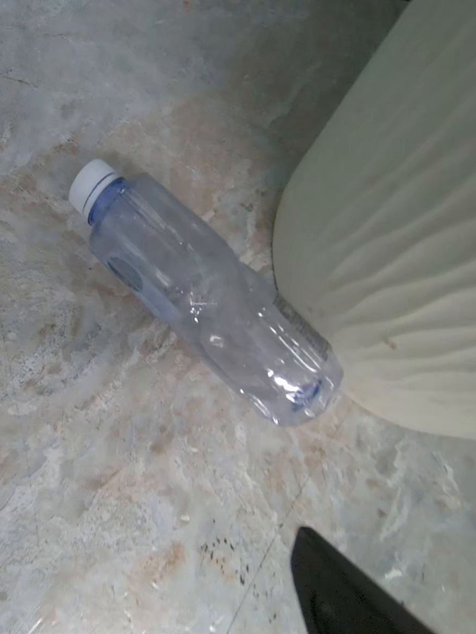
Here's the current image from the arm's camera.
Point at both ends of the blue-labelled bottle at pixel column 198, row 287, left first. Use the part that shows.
column 80, row 170 and column 322, row 412
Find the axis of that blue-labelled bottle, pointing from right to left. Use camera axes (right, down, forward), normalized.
(-0.71, -0.70, -0.07)
